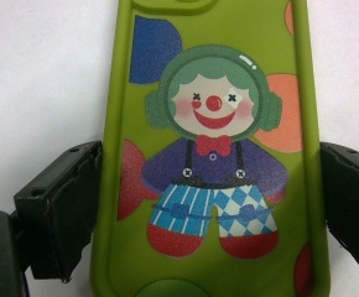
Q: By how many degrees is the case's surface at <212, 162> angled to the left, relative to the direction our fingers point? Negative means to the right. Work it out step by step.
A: Normal (right, down, forward): x=-0.02, y=-0.24, z=-0.97
Fingers: x=0.01, y=-0.30, z=0.95
Result: 0
